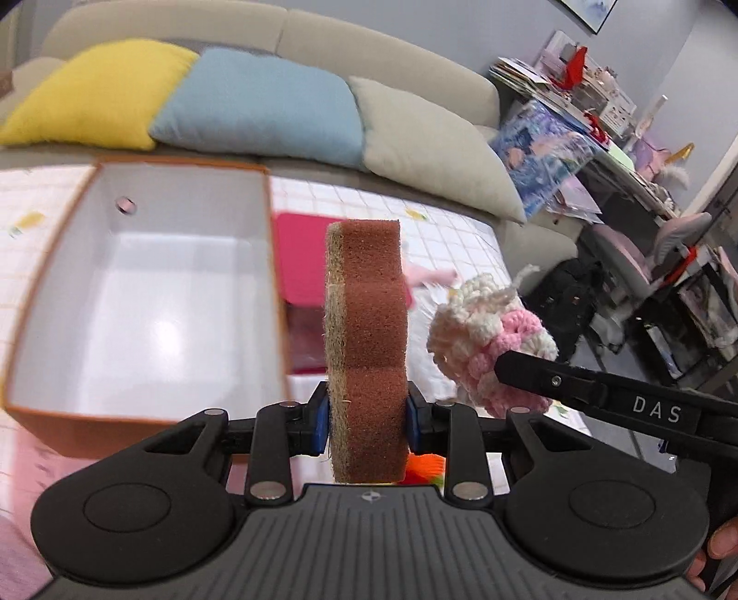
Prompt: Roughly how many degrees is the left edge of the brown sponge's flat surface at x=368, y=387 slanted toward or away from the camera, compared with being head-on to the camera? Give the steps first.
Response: Normal (right, down, forward): (0.02, -0.07, -1.00)
Result: toward by 1 deg

